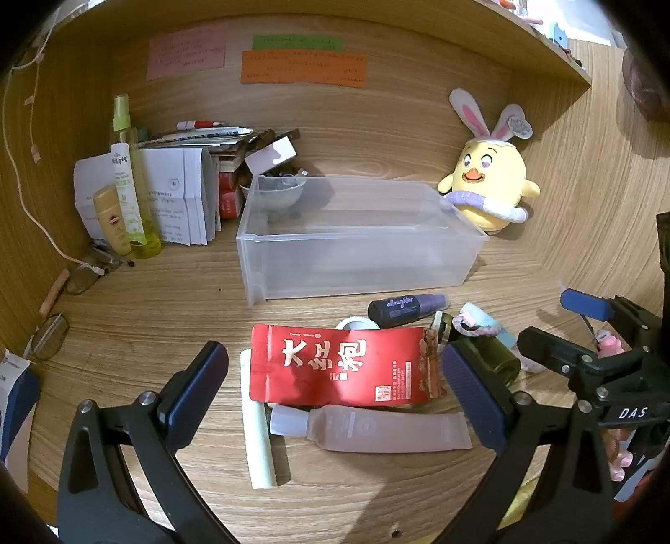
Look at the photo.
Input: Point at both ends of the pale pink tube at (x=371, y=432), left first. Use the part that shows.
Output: (x=271, y=415) and (x=472, y=432)
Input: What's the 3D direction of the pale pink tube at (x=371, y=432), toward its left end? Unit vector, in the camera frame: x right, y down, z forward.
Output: x=-0.98, y=-0.22, z=-0.05
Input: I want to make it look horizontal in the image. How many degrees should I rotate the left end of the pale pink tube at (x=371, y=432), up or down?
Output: Turn it 5° down
